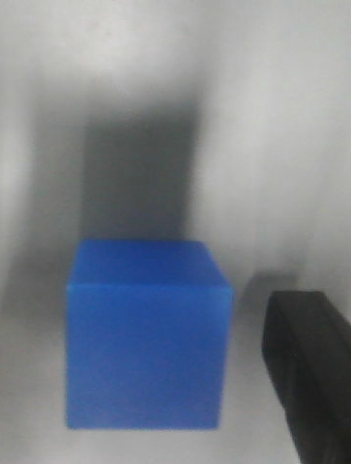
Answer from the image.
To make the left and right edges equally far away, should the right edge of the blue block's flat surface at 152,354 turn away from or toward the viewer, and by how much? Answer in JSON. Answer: {"turn": "toward", "degrees": 6}
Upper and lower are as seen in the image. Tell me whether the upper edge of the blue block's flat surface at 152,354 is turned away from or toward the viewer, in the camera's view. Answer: Toward
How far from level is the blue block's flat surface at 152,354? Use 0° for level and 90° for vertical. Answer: 4°
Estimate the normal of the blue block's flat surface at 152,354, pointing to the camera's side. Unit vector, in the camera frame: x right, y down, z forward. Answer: (0.14, 0.22, -0.97)
